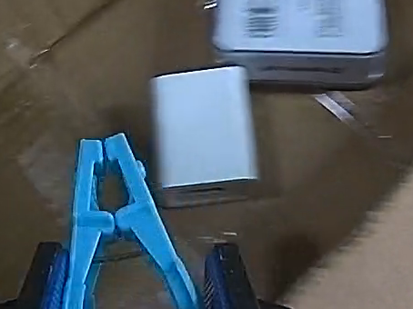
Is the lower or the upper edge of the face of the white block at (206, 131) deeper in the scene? upper
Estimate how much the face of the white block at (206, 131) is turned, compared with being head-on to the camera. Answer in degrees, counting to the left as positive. 3
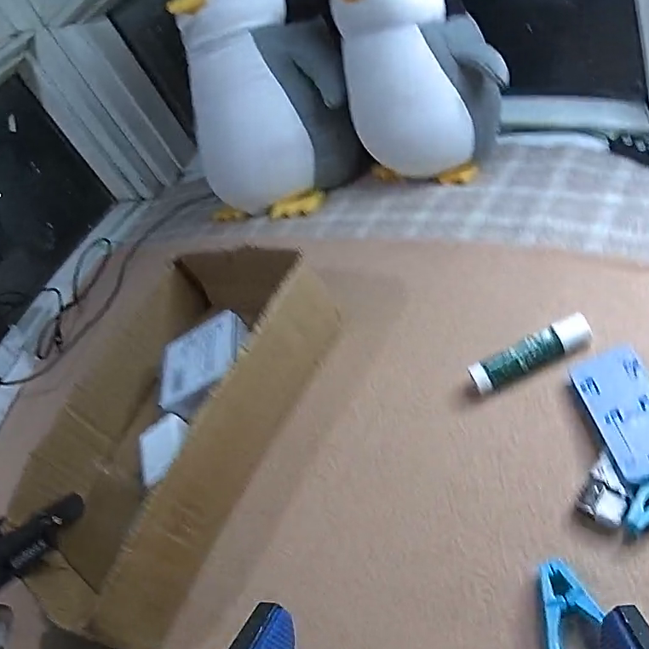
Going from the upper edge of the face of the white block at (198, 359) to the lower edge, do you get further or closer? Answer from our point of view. closer
